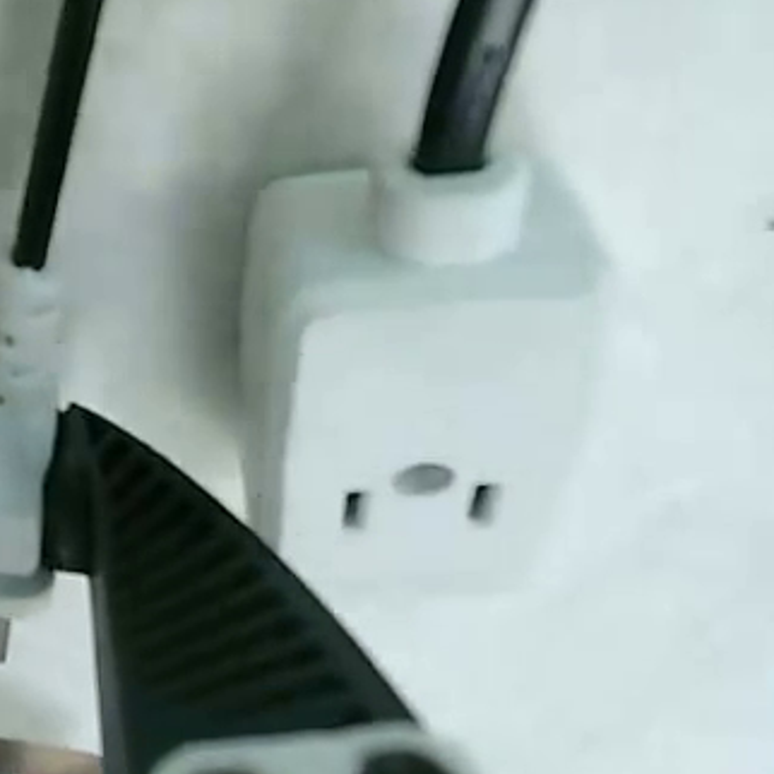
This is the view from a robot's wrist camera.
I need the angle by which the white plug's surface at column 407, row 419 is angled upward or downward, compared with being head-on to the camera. 50 degrees downward.
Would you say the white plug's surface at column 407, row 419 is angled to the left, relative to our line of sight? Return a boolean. False
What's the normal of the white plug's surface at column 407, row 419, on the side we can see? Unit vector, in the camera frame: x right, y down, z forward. x=0.17, y=0.74, z=-0.65
